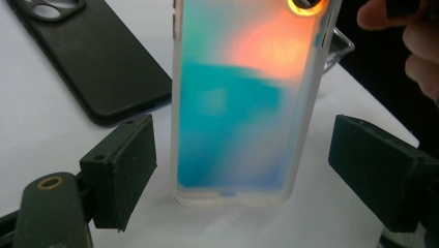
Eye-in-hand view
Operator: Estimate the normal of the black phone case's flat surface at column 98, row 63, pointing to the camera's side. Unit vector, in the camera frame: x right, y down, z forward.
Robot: x=0.42, y=-0.54, z=-0.73
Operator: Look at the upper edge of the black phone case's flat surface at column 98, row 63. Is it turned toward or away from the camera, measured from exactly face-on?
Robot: Away from the camera
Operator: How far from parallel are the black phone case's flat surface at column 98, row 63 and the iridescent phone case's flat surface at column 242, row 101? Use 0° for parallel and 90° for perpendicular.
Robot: 57°
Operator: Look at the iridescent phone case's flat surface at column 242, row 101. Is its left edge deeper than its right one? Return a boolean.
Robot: False
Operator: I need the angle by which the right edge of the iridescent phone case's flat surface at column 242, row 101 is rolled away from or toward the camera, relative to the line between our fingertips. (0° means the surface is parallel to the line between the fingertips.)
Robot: Away from the camera by 9°
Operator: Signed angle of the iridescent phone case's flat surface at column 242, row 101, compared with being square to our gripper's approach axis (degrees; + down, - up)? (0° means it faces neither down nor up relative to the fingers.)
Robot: 4
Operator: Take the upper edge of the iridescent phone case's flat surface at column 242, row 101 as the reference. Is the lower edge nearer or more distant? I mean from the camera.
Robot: More distant
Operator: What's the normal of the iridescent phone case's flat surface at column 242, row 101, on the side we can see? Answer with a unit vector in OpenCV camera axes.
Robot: x=0.16, y=0.35, z=-0.92
